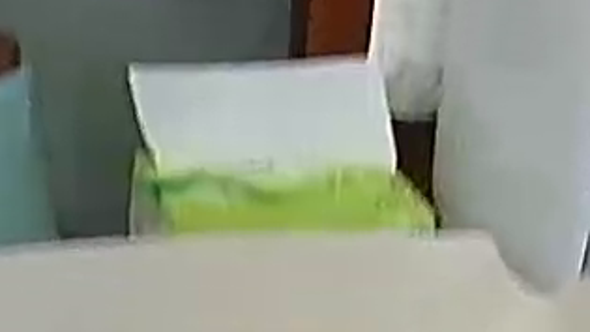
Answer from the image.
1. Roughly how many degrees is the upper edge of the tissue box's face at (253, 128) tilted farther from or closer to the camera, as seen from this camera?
28 deg farther.
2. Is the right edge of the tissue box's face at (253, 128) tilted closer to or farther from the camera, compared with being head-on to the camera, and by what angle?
14 deg farther.
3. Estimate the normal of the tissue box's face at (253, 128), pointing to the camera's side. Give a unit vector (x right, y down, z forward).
(0.25, -0.43, -0.87)
